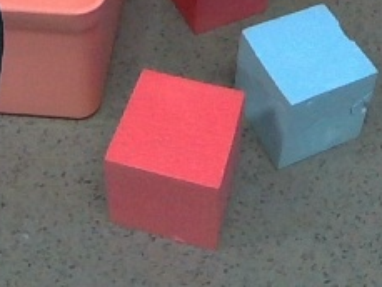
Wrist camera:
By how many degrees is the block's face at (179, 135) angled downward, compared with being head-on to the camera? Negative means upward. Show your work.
Normal (right, down, forward): x=0.03, y=-0.56, z=-0.83
Result: -35
